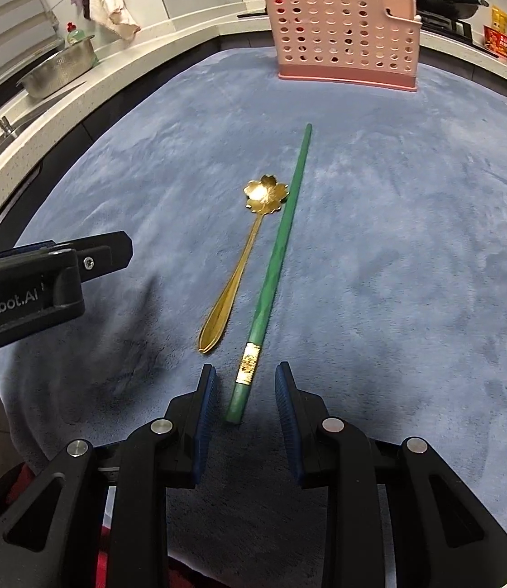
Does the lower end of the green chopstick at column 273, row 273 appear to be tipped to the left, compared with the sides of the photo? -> Yes.
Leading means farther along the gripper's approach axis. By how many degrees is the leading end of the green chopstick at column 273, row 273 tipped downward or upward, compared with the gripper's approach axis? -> Up by 52°.
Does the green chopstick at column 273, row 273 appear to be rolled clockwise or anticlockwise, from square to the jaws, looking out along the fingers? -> Clockwise.
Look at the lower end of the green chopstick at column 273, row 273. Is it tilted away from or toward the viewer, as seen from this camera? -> Toward.
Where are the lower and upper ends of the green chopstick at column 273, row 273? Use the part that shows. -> column 231, row 423 and column 310, row 123
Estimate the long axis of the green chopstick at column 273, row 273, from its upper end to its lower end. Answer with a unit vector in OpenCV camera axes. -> x=-0.25, y=0.87, z=-0.42
